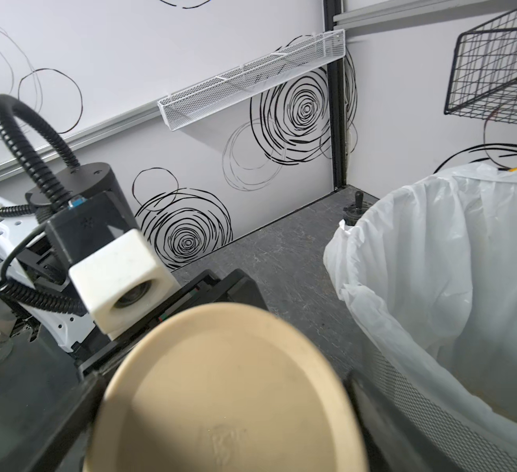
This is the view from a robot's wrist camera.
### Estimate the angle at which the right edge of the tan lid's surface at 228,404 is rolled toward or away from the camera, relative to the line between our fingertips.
3 degrees toward the camera

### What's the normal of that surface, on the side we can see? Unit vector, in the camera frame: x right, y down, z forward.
(0.05, -0.46, -0.89)

